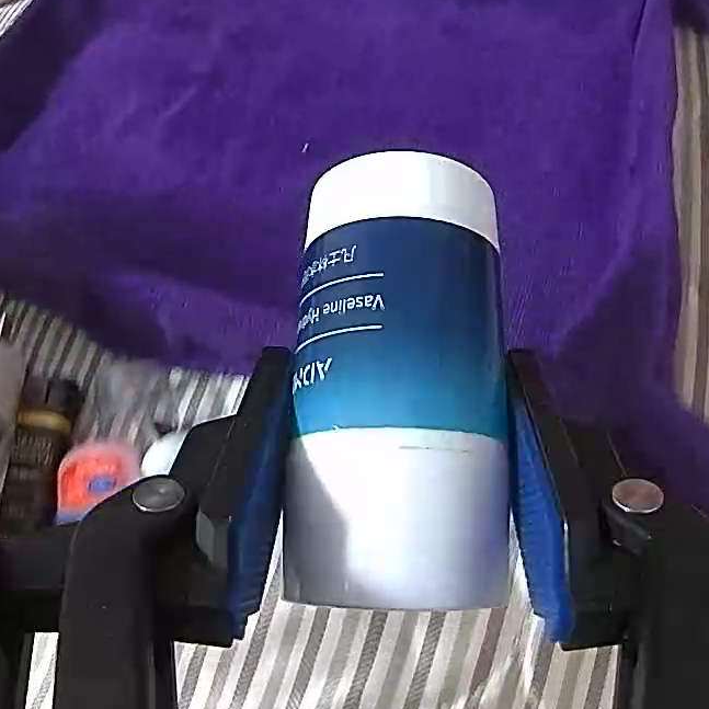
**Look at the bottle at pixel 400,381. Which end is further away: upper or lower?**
The upper end.

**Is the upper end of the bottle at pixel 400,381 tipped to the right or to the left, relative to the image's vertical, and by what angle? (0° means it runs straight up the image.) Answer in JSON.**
{"direction": "right", "degrees": 1}

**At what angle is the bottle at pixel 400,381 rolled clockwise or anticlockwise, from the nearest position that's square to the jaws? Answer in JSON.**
{"direction": "clockwise", "degrees": 1}

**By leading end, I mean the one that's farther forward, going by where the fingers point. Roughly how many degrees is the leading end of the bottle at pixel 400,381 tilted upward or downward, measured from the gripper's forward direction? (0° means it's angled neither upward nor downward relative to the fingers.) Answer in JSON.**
{"direction": "up", "degrees": 46}

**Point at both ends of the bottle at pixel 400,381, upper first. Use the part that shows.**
402,152 and 398,609

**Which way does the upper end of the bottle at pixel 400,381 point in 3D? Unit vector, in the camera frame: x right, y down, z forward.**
(0.03, -0.96, 0.26)

